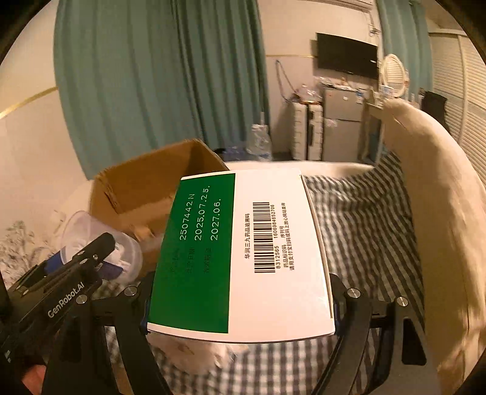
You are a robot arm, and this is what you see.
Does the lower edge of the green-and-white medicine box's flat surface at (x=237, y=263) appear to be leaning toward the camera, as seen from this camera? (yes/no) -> Yes
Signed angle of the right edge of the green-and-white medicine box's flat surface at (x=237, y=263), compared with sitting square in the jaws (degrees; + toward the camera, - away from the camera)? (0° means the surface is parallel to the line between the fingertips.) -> 5
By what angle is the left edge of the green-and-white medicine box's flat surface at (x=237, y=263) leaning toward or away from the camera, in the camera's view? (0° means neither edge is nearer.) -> Away from the camera by 7 degrees
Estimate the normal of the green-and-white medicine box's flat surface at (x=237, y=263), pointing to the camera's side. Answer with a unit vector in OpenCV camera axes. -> x=-0.09, y=-0.65, z=-0.76
